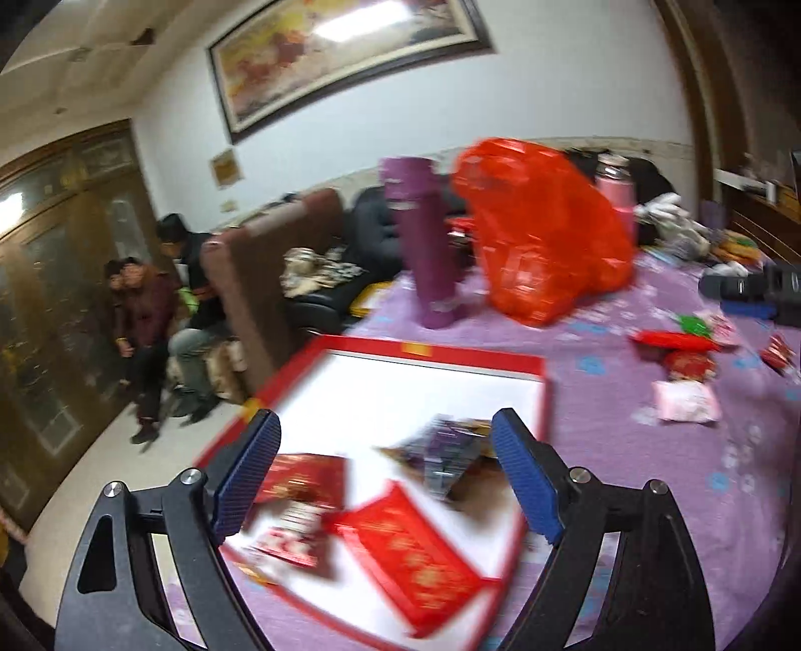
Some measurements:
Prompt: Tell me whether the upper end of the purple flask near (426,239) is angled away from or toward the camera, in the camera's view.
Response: Toward.

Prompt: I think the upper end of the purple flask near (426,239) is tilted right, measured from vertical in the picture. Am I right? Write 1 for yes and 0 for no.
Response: 0

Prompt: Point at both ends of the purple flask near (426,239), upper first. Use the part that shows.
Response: (404,154) and (444,326)

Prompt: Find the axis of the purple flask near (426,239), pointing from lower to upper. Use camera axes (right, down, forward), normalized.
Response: [-0.23, -0.85, -0.47]

